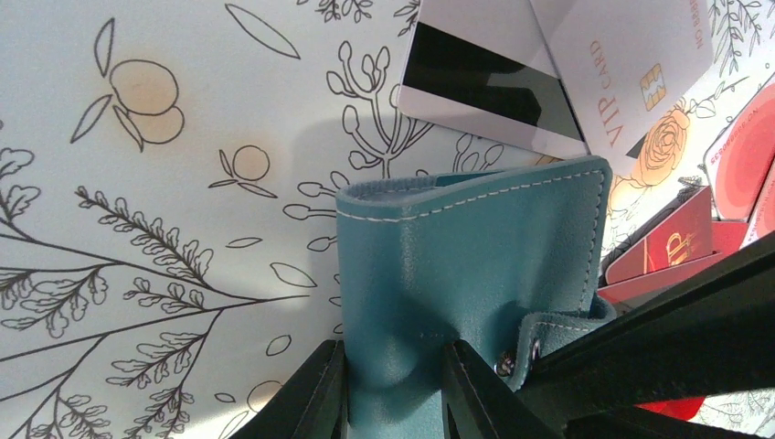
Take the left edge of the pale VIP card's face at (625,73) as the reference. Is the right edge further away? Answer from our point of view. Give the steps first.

Normal (right, down, forward): x=0.42, y=0.31, z=-0.85
Result: Yes.

